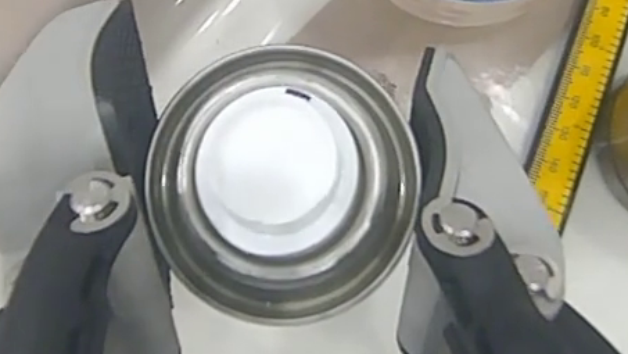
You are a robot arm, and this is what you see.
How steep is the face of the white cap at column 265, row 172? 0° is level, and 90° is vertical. 10 degrees
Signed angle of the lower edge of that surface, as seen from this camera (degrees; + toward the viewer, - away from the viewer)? -3
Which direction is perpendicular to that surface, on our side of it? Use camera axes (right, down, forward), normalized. (-0.06, 0.06, -1.00)
